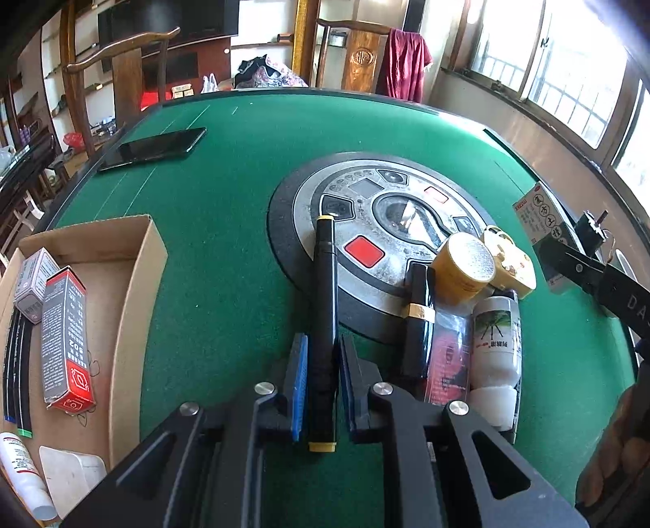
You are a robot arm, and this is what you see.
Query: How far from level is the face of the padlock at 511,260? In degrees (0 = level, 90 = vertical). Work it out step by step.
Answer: Normal (right, down, forward): (0.13, -0.59, -0.79)
Up: (0.11, -0.60, -0.79)
Result: 1 degree
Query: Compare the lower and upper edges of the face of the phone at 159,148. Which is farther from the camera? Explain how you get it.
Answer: Normal (right, down, forward): (0.10, -0.59, -0.80)
Result: Upper
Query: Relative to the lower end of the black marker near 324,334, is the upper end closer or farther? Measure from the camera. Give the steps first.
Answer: Ends: upper 327,214; lower 320,452
Axis, lower to upper (right, down, forward): (0.02, -0.79, 0.62)
Result: Farther
